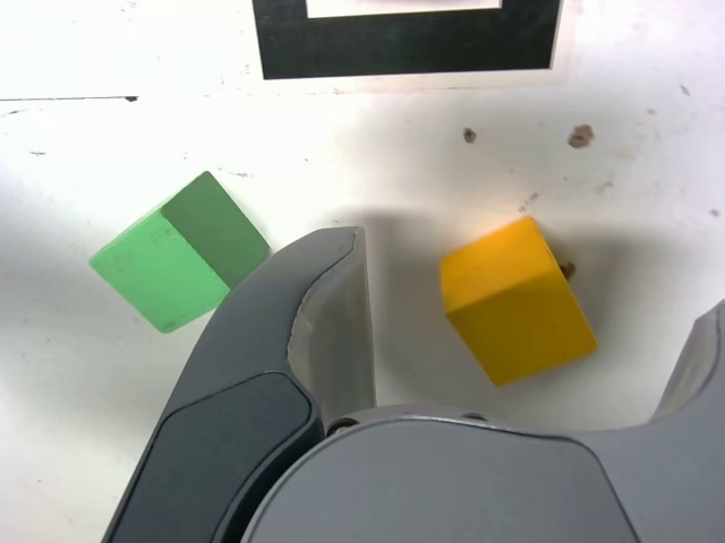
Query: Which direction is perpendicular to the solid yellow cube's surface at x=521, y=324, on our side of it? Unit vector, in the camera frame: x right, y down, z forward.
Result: x=-0.06, y=0.44, z=-0.90
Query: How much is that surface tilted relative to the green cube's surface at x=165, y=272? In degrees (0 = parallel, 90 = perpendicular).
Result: 5 degrees.
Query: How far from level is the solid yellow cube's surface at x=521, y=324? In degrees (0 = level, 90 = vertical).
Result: 6 degrees.
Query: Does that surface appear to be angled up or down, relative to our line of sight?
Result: Down.
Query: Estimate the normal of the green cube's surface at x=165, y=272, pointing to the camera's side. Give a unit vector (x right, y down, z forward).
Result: x=-0.11, y=0.51, z=-0.85
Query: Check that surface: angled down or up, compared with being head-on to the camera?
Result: Down.
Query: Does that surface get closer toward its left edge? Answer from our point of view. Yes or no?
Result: No.
